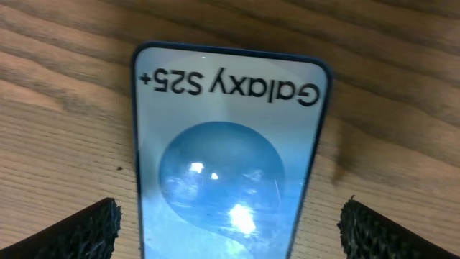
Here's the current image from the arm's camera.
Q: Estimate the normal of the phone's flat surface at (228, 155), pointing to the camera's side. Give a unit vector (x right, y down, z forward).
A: (-0.04, 0.35, -0.94)
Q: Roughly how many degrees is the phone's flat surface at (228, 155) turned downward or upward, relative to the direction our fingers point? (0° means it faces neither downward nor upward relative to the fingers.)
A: Upward by 6 deg.
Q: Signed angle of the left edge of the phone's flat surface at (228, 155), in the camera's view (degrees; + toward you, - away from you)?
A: -3
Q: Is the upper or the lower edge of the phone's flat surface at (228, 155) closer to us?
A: The upper edge.
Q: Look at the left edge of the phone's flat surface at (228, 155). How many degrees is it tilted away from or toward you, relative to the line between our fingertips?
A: Away from me by 2 deg.
